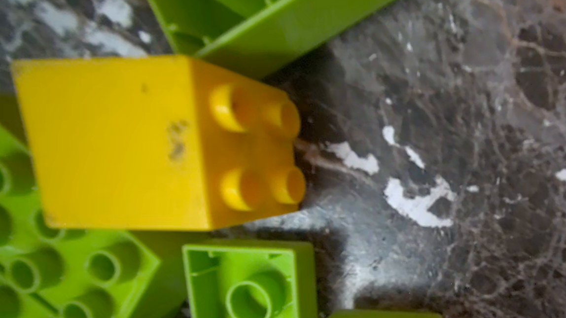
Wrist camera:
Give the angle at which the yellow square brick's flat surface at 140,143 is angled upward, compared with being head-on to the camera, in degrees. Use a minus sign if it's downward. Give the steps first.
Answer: Normal (right, down, forward): x=-0.54, y=0.00, z=-0.84
Result: 0
